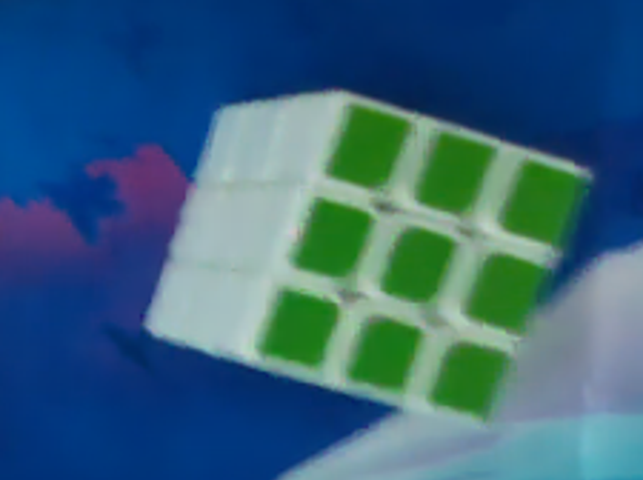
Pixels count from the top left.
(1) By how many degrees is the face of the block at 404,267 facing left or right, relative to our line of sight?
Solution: 29 degrees right
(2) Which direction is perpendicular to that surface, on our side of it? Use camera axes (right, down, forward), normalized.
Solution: [0.44, 0.06, -0.90]
